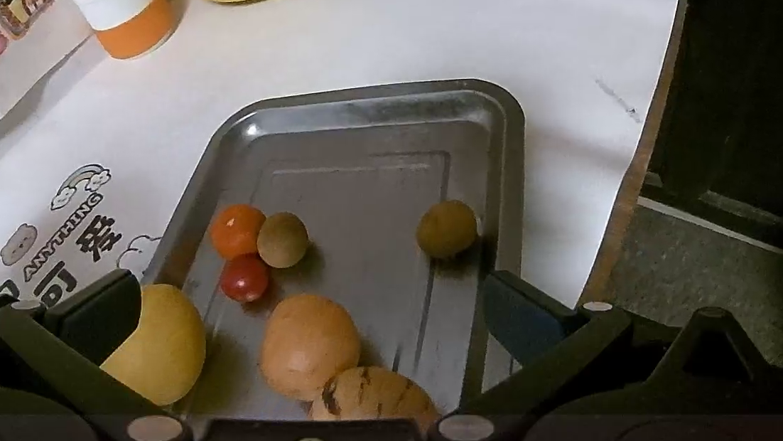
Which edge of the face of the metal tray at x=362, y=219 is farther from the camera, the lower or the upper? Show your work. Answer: Normal (right, down, forward): (-0.24, -0.55, -0.80)
Result: upper
